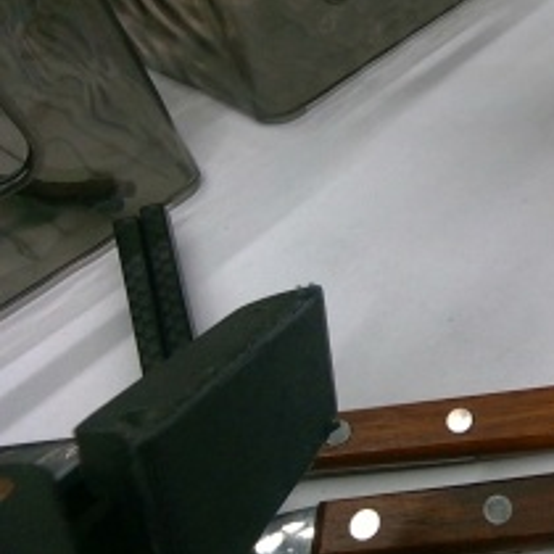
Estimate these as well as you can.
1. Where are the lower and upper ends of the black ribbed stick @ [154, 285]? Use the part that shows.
[168, 363] and [139, 205]
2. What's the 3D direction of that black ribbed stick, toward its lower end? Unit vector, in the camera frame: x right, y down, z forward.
[0.22, 0.70, -0.68]
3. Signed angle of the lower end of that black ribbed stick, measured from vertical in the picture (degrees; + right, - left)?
11
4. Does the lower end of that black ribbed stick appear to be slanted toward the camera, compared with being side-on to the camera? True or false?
True.
